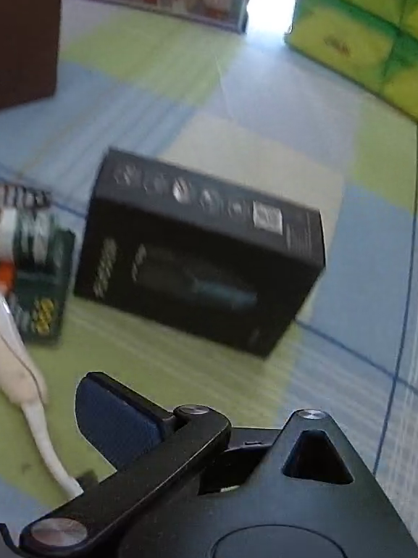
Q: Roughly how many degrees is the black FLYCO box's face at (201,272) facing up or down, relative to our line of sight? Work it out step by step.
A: Normal (right, down, forward): [-0.10, 0.68, -0.73]
Result: Down by 42 deg.
